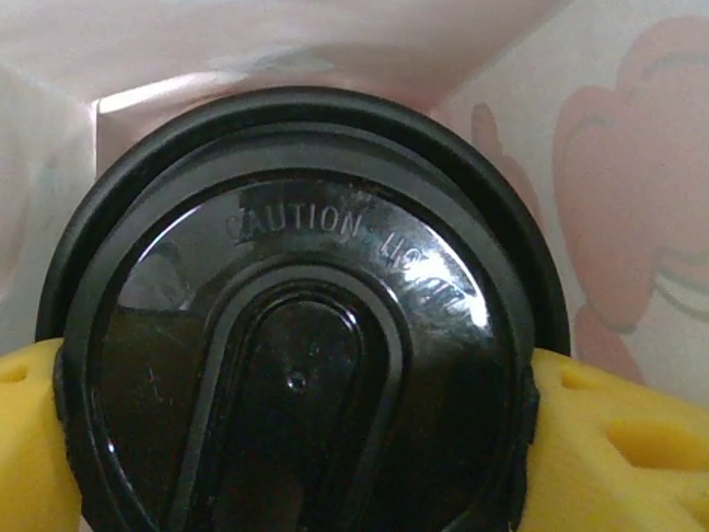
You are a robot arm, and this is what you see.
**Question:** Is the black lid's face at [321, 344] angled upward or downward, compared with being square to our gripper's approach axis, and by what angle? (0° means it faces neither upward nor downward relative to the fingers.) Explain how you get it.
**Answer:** Normal (right, down, forward): [0.08, 0.13, -0.99]
Fingers: [-0.08, -0.59, 0.80]
Result: upward by 29°

